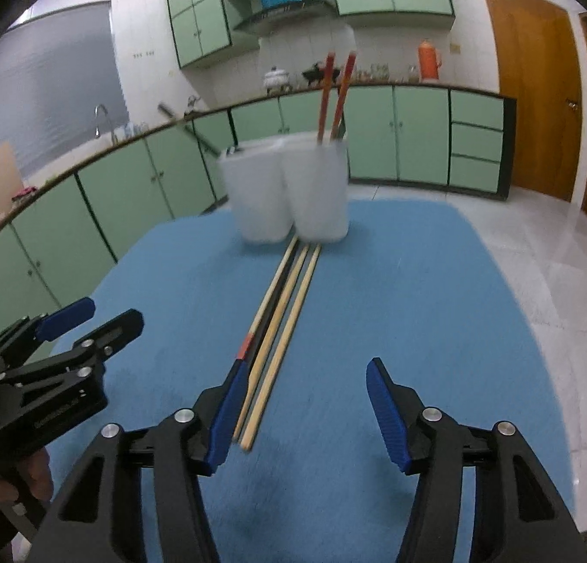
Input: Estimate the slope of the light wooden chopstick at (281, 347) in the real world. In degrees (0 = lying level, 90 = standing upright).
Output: 0°
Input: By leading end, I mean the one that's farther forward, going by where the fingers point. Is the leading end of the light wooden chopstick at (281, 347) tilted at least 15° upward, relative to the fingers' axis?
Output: yes
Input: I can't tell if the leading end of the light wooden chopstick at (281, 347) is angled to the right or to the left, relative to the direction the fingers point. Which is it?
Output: right
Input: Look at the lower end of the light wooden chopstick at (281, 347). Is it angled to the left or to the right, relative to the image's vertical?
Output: left
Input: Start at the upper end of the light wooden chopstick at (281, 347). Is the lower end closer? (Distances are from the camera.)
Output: yes
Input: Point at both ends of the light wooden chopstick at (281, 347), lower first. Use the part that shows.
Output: (244, 450) and (319, 245)
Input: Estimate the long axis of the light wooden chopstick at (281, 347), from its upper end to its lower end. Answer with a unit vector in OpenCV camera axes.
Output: x=-0.27, y=0.63, z=-0.72
